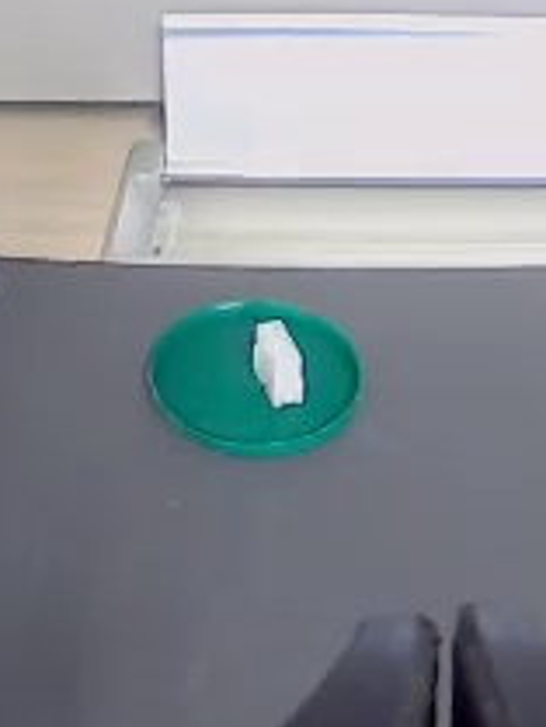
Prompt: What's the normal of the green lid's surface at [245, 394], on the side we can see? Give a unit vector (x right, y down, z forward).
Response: (-0.02, -0.73, -0.69)

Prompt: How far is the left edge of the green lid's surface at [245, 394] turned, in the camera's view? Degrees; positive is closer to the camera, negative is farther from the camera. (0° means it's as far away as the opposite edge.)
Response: -3

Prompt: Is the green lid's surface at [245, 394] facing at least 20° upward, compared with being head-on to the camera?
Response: yes

